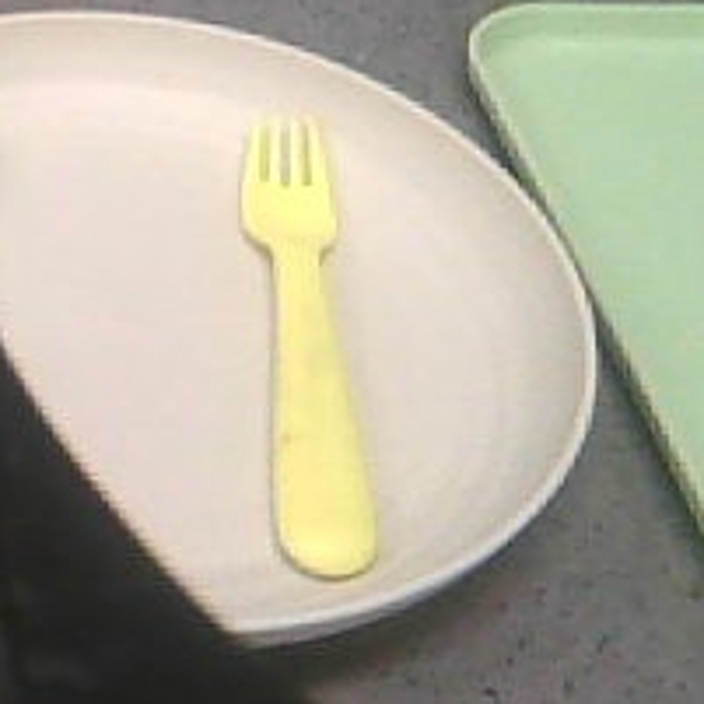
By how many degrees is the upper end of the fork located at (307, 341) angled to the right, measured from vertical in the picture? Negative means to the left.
-7
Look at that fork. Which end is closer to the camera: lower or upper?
Lower
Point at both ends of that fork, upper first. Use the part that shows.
(281, 119) and (335, 576)
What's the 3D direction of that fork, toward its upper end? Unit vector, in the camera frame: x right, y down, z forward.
[-0.08, -0.67, 0.74]
